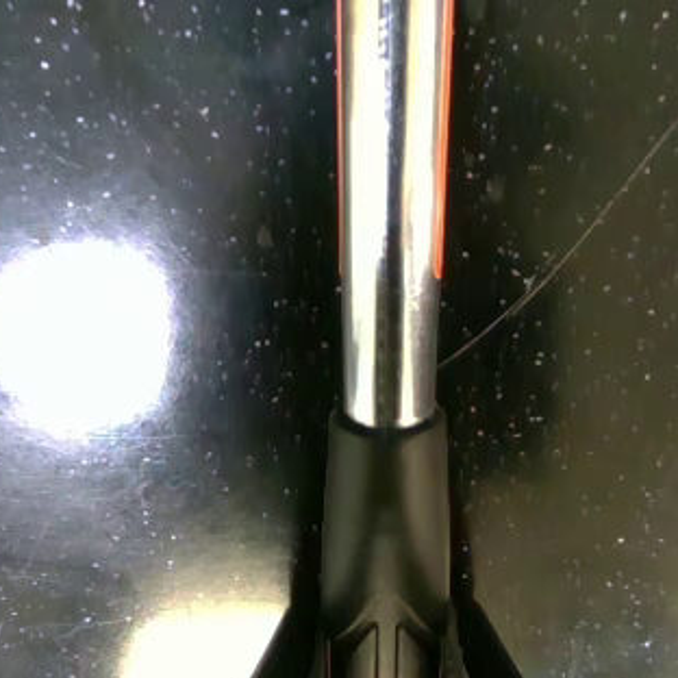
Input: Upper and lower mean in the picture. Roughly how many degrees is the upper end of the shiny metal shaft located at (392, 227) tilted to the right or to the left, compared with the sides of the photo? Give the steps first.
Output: Ends: upper (391, 0); lower (393, 427)
Result: 0 degrees
